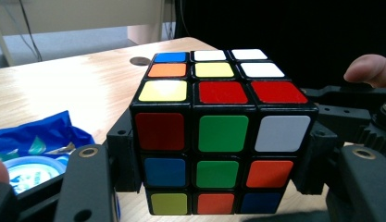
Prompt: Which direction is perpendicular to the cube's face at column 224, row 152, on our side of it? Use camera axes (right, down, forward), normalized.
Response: [-0.02, 0.49, -0.87]

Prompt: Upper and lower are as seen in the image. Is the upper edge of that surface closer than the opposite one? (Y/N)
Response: Y

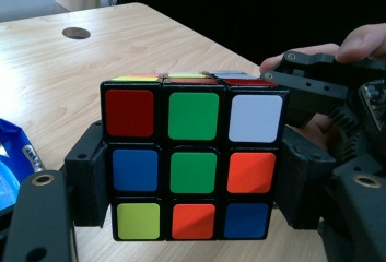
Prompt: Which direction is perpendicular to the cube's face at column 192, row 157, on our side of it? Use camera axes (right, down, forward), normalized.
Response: [0.12, 0.24, -0.96]

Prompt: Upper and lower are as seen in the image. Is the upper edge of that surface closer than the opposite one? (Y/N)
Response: Y

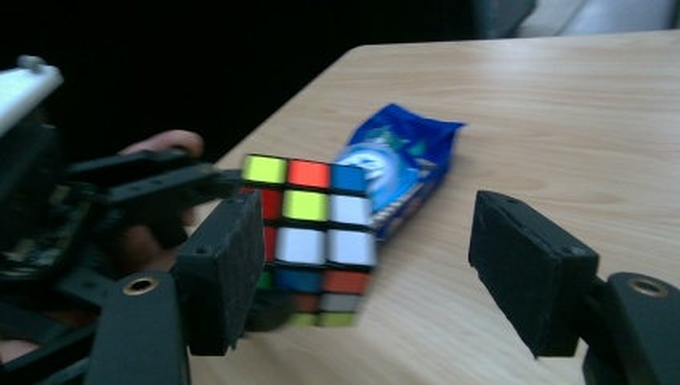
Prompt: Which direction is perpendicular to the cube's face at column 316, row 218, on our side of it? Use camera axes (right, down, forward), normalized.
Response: [0.14, -0.61, -0.78]

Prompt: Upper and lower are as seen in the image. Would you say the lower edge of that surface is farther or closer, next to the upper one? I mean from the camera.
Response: Closer.

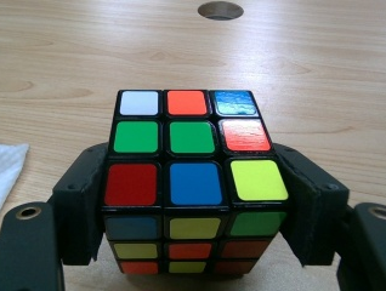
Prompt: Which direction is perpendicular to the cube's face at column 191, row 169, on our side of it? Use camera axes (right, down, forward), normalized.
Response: [0.11, -0.60, -0.79]

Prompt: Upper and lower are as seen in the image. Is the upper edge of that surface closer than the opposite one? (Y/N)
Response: N

